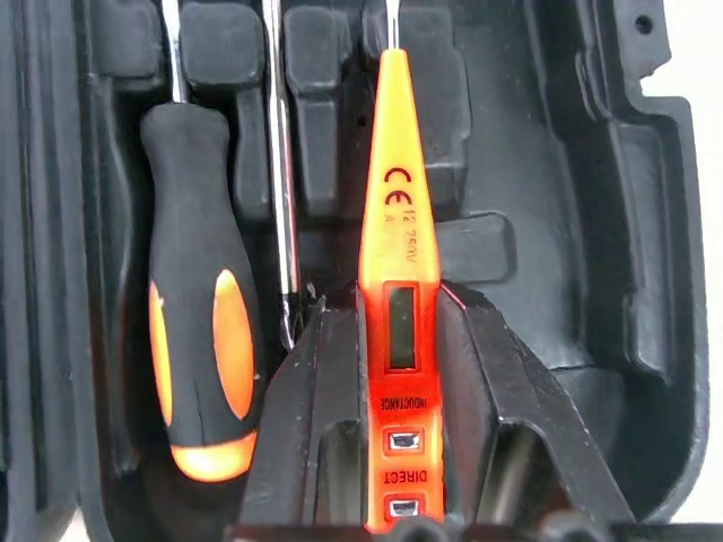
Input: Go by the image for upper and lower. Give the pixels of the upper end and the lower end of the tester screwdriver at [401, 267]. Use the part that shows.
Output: [392, 0] and [409, 532]
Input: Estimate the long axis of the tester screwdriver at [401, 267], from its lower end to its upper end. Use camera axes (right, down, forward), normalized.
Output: x=-0.03, y=-1.00, z=0.04
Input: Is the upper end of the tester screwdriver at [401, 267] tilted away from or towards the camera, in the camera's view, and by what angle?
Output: Away by 4°
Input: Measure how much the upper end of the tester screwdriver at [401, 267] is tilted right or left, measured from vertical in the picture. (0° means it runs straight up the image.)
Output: Left by 2°
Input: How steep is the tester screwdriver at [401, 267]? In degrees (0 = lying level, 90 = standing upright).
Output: 4°
